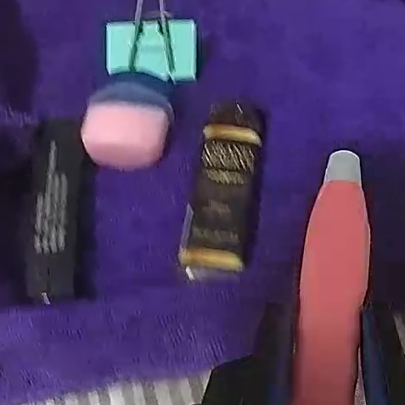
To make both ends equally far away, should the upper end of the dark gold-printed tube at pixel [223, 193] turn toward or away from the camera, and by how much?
turn it 35° toward the camera
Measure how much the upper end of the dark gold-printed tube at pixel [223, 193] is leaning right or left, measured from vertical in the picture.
8° right
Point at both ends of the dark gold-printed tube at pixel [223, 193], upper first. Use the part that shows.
[238, 102] and [211, 284]
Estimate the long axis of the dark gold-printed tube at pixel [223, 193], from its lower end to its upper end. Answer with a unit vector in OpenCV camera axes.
[0.14, -0.84, 0.53]
